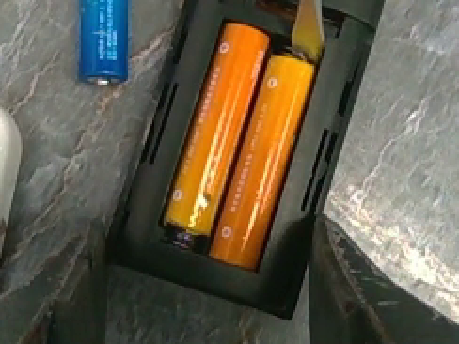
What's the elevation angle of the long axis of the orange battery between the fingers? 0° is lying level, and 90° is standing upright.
2°
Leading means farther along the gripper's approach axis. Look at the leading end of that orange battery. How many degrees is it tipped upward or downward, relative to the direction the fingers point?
upward by 35°
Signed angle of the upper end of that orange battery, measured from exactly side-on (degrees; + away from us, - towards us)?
5
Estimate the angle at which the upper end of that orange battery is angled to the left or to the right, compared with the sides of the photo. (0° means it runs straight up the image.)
to the right by 16°
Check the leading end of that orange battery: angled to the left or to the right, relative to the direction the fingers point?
to the right
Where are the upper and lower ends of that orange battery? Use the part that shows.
(294, 56) and (233, 265)
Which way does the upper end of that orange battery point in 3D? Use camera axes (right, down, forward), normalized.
x=0.28, y=-0.96, z=0.06
